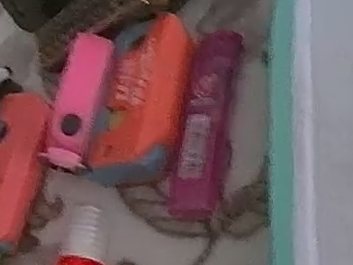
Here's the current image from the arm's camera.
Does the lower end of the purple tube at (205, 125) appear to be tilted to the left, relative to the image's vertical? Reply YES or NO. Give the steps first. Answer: Ends: lower (193, 222); upper (221, 29)
Result: YES
